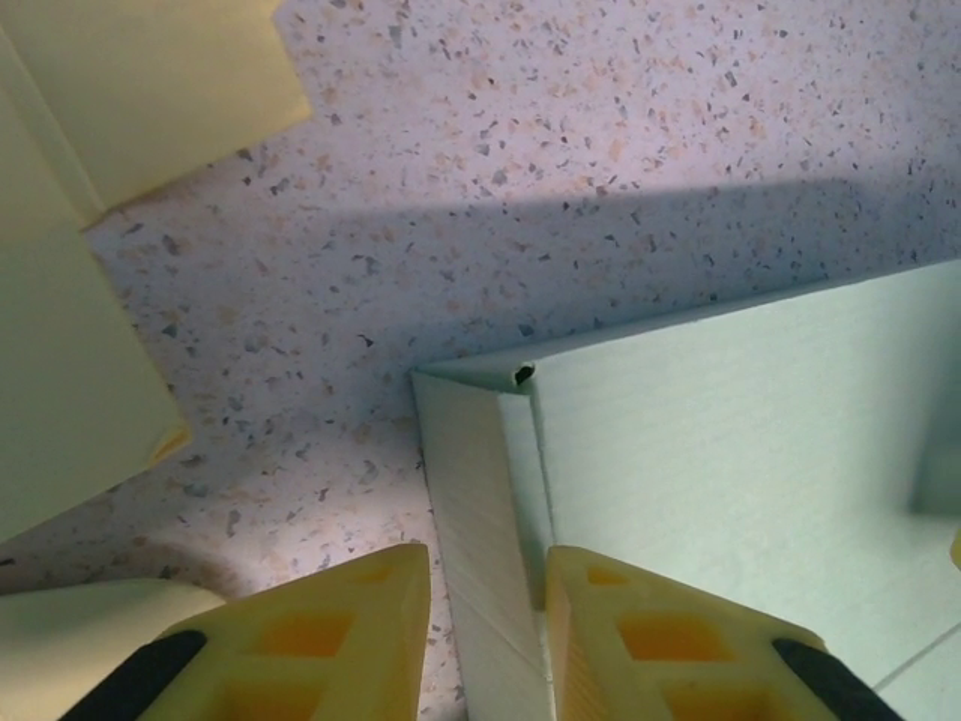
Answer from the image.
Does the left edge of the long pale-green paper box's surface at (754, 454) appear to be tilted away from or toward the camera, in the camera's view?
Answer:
Toward
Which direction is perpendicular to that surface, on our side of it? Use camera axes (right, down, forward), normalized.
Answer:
[0.47, 0.06, -0.88]
